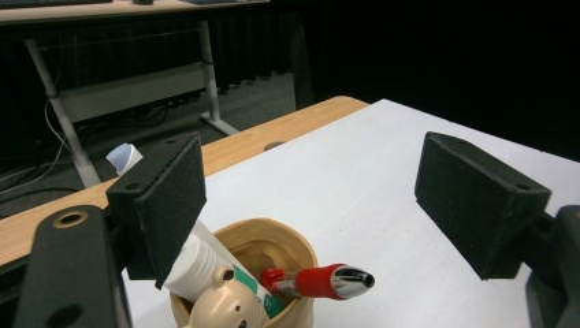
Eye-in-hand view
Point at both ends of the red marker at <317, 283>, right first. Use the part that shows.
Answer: <374, 281> and <261, 284>
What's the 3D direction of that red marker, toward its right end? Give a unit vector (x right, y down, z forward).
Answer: [0.27, -0.37, -0.89]
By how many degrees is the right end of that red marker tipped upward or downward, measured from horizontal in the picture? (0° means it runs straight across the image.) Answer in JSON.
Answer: {"direction": "up", "degrees": 2}
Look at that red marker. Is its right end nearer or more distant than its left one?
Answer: Nearer
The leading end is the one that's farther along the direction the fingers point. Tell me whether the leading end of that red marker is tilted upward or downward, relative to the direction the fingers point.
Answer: Down
